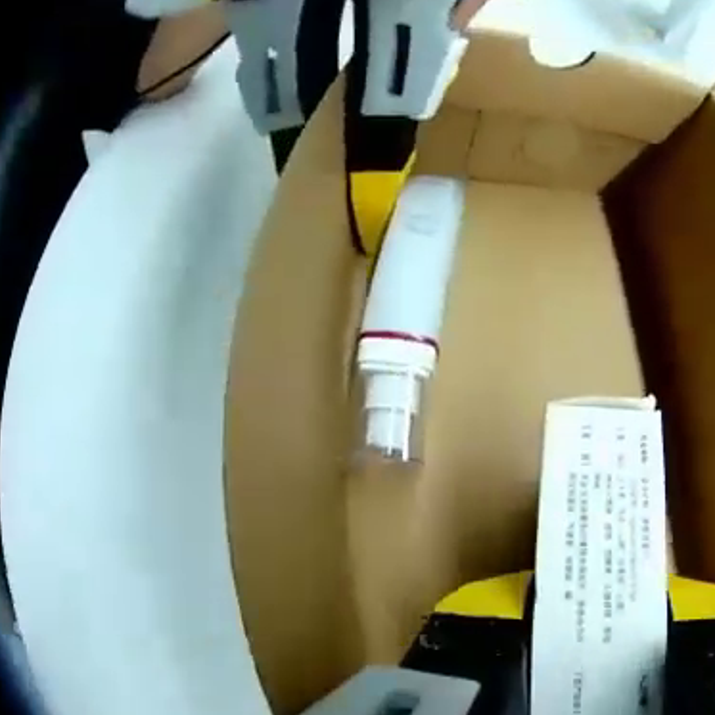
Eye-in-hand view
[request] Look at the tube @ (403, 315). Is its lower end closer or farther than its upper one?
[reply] closer
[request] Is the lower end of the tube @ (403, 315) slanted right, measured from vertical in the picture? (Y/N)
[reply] N
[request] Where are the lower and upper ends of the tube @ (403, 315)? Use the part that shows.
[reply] (386, 459) and (436, 174)
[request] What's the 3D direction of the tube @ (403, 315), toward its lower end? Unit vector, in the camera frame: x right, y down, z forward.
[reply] (-0.15, 0.93, -0.32)
